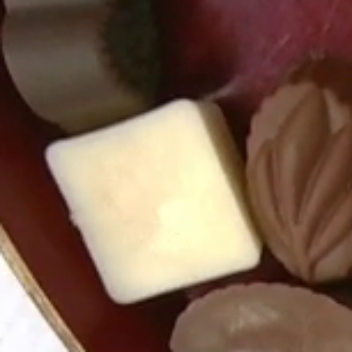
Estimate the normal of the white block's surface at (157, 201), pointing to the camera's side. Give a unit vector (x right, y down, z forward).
[-0.35, 0.23, -0.91]
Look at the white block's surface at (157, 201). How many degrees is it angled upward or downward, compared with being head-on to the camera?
16° downward.
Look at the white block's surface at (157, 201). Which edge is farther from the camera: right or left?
The left edge.
